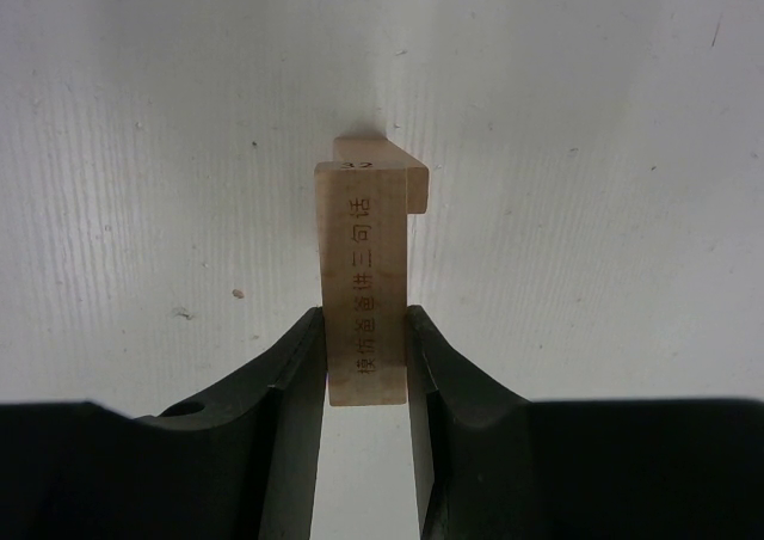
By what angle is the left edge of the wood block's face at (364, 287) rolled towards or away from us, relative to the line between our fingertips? 5° towards us
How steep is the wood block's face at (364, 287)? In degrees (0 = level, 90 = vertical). 8°
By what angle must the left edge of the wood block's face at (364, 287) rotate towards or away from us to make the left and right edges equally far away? turn it 2° away from us
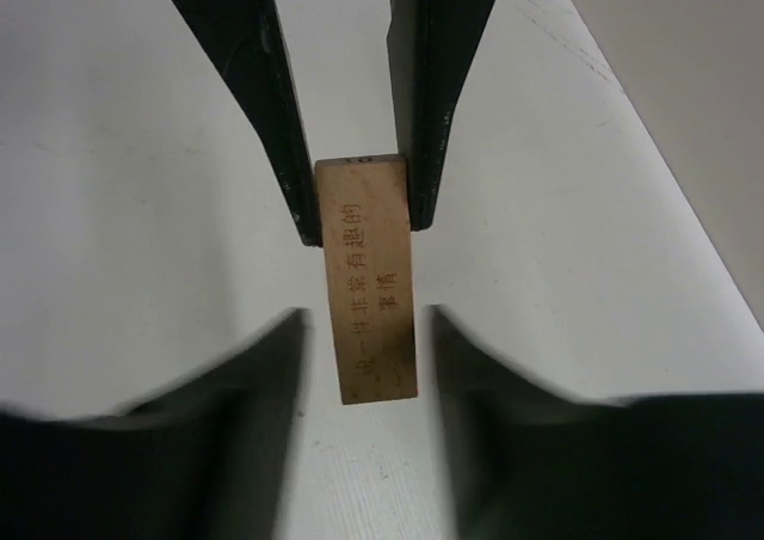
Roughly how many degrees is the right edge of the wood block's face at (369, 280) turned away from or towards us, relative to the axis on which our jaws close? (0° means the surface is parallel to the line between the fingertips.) 5° away from us
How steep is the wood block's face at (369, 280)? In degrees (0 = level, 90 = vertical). 46°
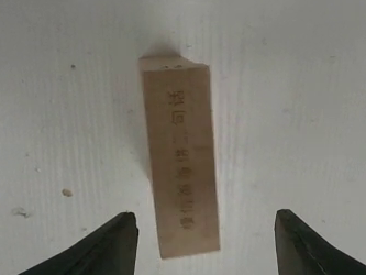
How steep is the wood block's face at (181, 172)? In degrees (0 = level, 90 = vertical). 3°
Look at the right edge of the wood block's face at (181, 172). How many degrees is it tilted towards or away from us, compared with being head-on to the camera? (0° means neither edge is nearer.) 9° away from us
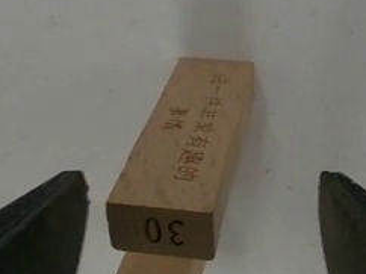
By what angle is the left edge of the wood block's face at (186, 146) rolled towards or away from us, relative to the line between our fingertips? 1° towards us
